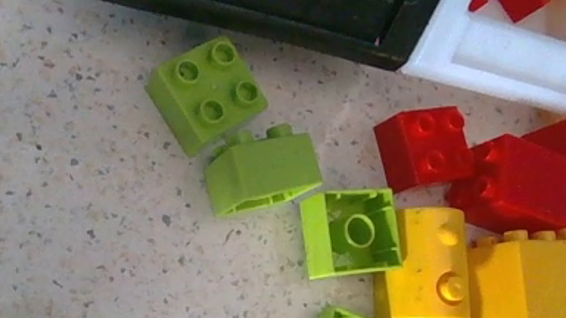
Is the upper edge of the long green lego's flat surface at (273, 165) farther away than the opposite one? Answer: yes
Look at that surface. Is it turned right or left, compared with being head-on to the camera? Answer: right
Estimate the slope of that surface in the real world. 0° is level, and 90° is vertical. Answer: 1°
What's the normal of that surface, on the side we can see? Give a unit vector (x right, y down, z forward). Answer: (0.39, -0.27, -0.88)
